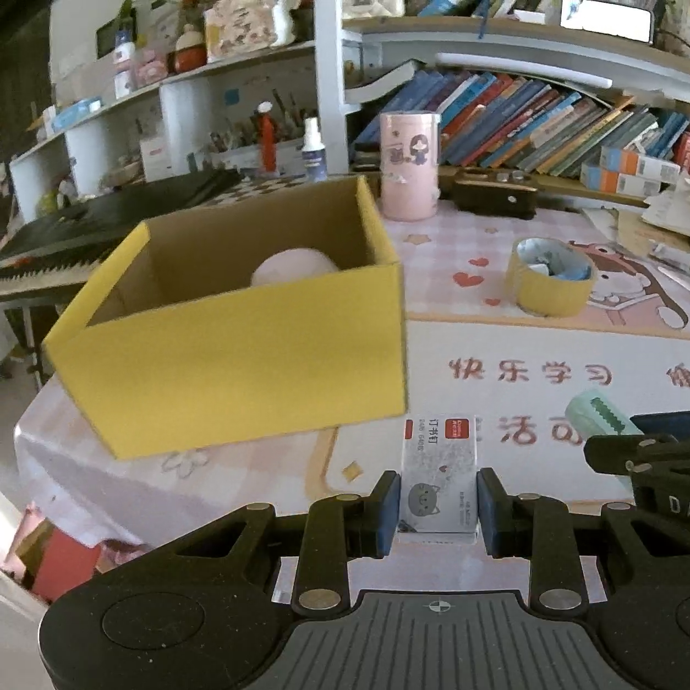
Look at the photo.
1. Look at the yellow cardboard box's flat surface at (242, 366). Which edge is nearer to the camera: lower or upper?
The upper edge.
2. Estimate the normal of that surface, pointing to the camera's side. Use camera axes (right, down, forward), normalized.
[0.10, 0.61, -0.79]
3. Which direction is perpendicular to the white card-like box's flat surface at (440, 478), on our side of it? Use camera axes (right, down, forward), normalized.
[-0.23, -0.72, -0.66]
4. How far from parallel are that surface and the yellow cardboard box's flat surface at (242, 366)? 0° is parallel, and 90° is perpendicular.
87 degrees.
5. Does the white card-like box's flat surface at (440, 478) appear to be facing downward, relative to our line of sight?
No.
